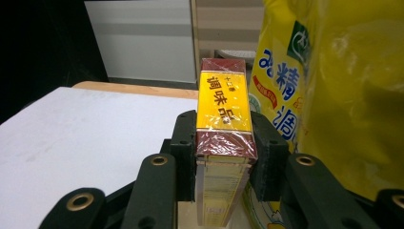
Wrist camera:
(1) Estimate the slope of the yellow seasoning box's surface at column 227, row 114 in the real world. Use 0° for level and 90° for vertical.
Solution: 16°.
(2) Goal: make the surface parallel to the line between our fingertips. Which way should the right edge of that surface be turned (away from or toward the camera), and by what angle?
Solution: Turn it 1° toward the camera.
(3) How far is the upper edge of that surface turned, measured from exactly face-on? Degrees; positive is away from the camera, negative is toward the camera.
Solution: 37
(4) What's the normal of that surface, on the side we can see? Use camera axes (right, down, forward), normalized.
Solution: [0.03, -0.60, -0.80]
